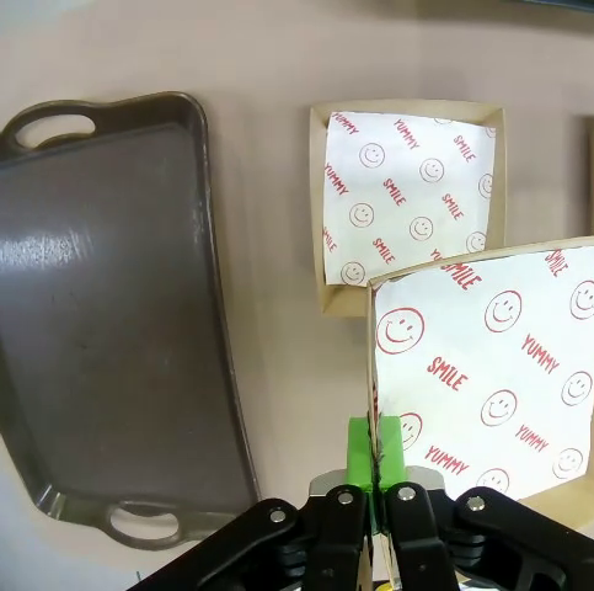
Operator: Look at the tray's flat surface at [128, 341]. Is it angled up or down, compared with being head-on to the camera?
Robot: down
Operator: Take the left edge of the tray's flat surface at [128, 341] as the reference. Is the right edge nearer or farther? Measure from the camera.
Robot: nearer
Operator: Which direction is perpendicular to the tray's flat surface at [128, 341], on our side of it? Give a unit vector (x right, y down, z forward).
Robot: [-0.08, 0.27, -0.96]
